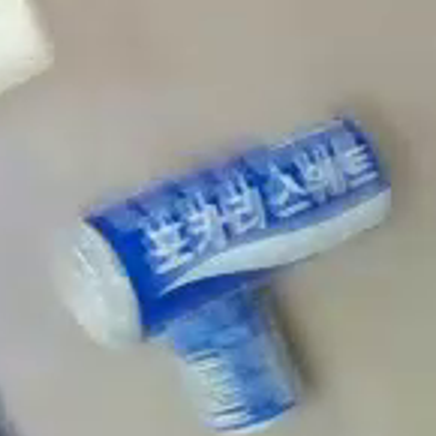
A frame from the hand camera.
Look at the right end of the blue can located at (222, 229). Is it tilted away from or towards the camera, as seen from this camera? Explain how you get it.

Ends: right (380, 164); left (66, 299)
Axis, left to right (right, down, forward): x=0.81, y=-0.34, z=0.48
Result: Away.

